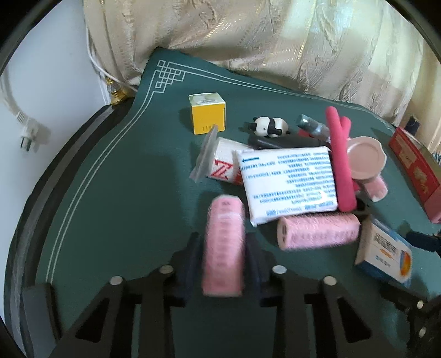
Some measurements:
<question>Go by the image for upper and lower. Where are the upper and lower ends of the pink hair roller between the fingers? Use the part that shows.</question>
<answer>(227, 194) and (222, 297)</answer>
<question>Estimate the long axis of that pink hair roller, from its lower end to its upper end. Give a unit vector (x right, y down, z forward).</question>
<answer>[0.06, -0.75, 0.66]</answer>
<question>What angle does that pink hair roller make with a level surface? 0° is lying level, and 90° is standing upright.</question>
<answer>1°</answer>
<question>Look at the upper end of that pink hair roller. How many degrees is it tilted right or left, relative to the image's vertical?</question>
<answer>3° right</answer>
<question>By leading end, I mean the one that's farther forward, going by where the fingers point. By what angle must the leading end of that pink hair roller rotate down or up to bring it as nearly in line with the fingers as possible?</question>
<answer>turn it 38° down</answer>
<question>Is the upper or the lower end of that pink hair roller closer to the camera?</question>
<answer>lower</answer>
